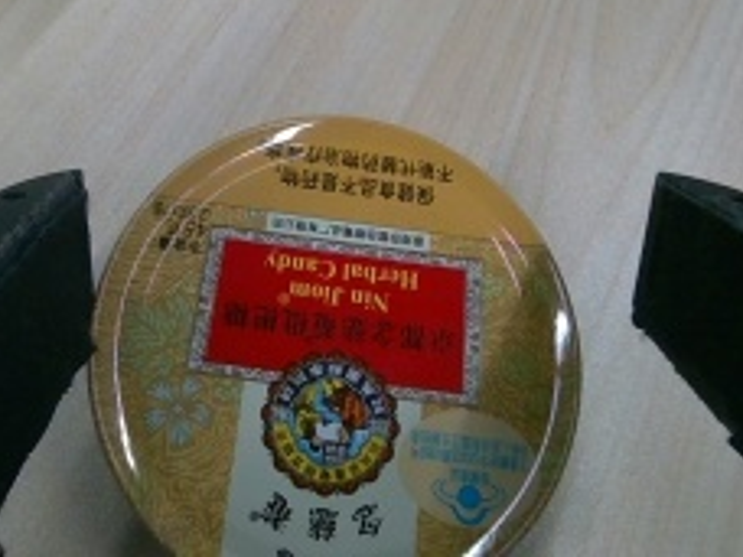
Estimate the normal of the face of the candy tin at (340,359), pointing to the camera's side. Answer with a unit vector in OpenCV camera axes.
(0.16, -0.25, -0.96)

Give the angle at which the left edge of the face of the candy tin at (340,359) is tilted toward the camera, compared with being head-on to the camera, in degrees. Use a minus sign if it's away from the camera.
7

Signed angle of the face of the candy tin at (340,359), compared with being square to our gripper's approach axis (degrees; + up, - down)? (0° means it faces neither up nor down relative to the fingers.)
41

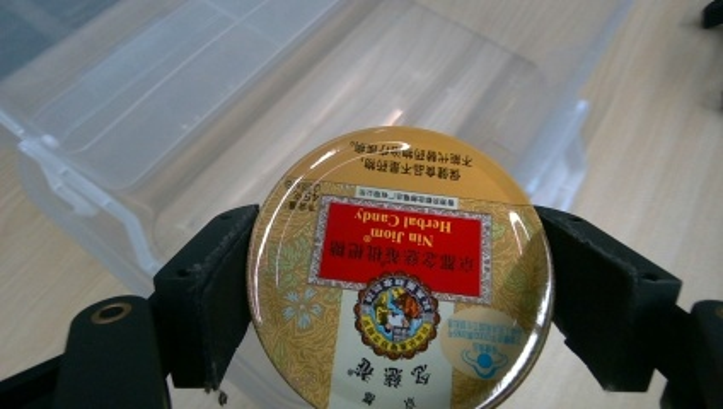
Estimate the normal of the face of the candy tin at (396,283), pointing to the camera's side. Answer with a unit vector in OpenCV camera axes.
(0.02, -0.30, -0.95)

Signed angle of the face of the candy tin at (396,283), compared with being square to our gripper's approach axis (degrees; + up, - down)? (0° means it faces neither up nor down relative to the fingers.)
35

